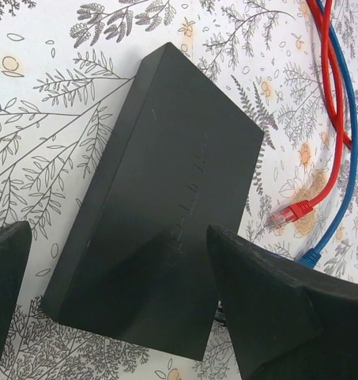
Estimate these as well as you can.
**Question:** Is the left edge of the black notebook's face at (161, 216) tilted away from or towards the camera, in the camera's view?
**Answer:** Towards the camera.

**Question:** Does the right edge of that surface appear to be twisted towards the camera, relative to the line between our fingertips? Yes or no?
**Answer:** No.

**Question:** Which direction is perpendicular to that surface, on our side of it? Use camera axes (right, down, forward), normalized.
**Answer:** x=0.68, y=-0.04, z=-0.73

